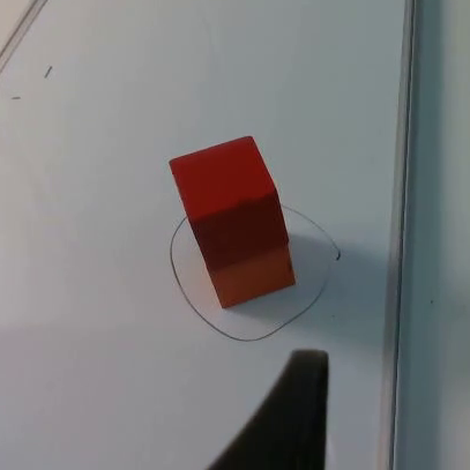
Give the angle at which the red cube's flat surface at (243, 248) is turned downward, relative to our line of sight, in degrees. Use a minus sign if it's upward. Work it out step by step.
Normal (right, down, forward): (0.21, 0.77, -0.61)
Result: 53

